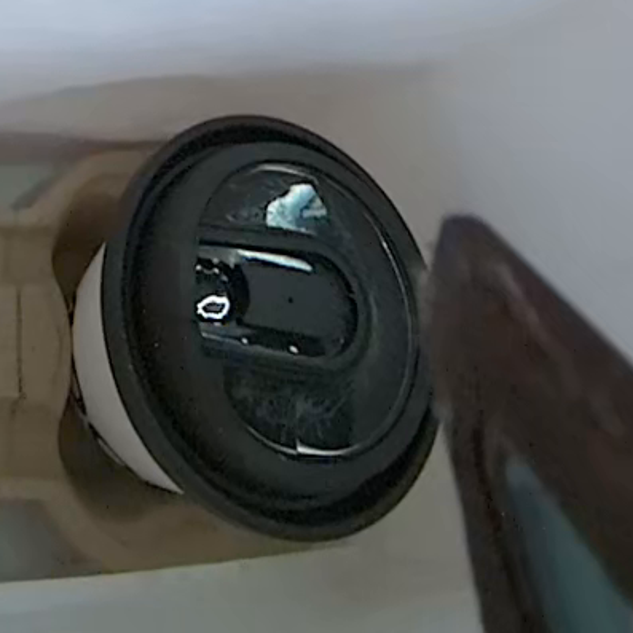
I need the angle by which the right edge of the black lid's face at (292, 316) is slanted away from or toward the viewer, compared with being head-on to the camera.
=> 25° away from the viewer
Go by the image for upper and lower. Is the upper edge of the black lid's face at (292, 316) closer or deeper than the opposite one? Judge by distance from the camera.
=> deeper
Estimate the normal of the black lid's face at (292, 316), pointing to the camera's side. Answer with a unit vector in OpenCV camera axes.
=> [0.43, -0.14, -0.89]
